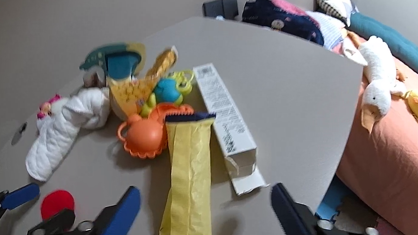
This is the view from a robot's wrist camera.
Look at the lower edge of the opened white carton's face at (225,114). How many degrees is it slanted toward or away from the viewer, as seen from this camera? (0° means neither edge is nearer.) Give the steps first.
Normal (right, down, forward): x=-0.09, y=-0.70, z=-0.71
Result: 46° toward the viewer
